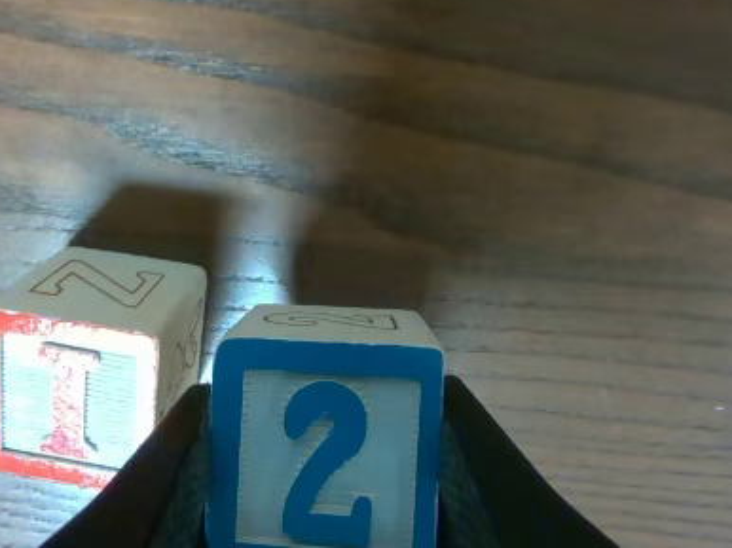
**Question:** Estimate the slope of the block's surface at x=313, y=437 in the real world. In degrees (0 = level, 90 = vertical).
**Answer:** 18°

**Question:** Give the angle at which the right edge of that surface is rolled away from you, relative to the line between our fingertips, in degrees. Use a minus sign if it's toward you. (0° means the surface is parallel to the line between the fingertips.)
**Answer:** -3

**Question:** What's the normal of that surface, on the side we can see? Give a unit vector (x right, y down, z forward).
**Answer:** [0.02, 0.04, -1.00]

